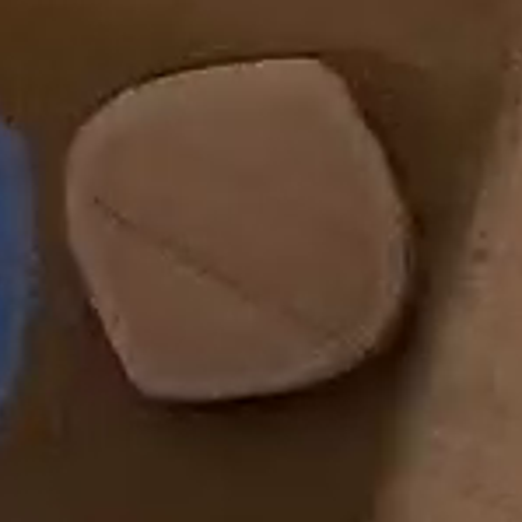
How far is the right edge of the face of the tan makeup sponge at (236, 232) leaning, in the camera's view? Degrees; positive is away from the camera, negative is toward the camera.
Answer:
-21
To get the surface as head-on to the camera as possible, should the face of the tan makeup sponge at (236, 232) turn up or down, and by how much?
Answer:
Turn it 10° down.
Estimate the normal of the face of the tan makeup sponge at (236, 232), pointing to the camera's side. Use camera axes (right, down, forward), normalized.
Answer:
[-0.34, -0.15, -0.93]
